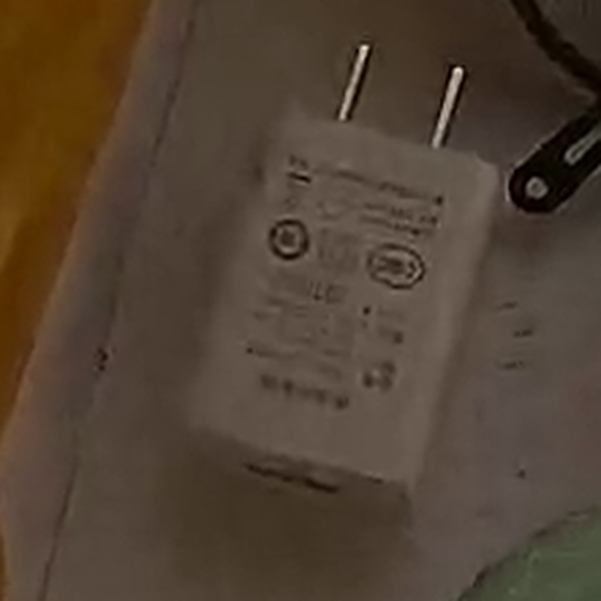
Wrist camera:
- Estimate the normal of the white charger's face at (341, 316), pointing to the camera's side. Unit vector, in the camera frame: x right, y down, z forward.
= x=0.00, y=-0.31, z=-0.95
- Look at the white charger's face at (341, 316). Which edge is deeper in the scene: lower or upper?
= The upper edge.
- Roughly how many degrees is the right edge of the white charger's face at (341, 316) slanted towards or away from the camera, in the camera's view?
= Away from the camera by 1°.
